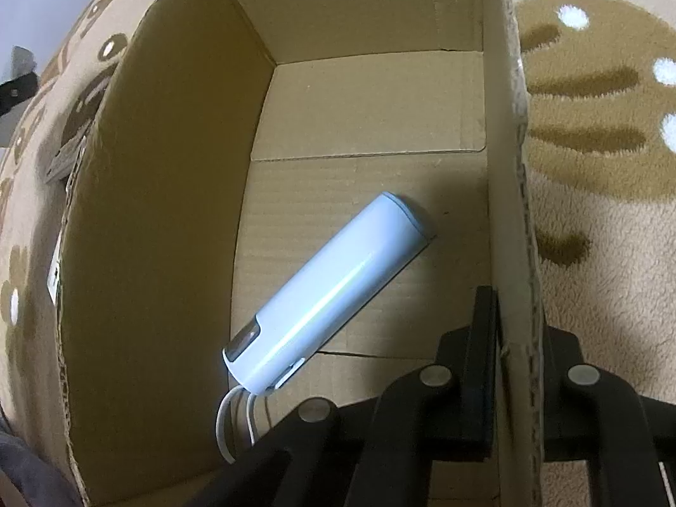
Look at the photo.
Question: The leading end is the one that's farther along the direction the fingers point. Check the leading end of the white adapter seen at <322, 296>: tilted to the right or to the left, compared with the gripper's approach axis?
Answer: right

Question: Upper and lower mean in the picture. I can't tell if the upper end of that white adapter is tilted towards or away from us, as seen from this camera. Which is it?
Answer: towards

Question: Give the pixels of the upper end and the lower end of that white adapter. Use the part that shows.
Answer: <410, 210> and <239, 384>

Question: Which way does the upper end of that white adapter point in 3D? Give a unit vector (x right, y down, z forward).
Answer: x=0.72, y=-0.69, z=-0.07

